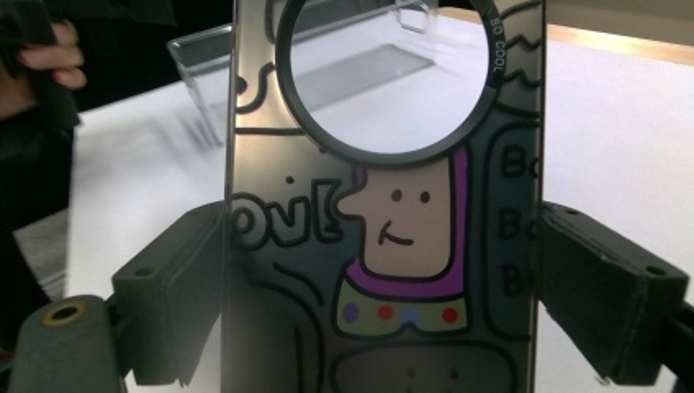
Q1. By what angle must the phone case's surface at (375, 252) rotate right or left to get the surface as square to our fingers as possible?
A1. Turn it right by 2 degrees

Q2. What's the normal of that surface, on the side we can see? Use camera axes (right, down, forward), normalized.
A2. x=-0.02, y=0.01, z=-1.00

